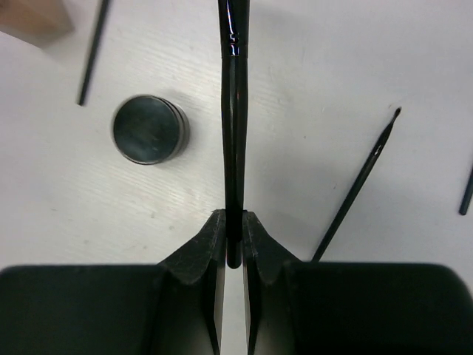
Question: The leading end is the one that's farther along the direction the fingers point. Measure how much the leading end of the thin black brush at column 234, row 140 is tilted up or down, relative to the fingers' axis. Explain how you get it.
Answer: Ends: upper column 236, row 0; lower column 233, row 267
Axis, lower to upper (right, down, forward): [0.01, -0.95, -0.32]
Fingers: [0.00, -0.76, 0.65]
Result: 60 deg up

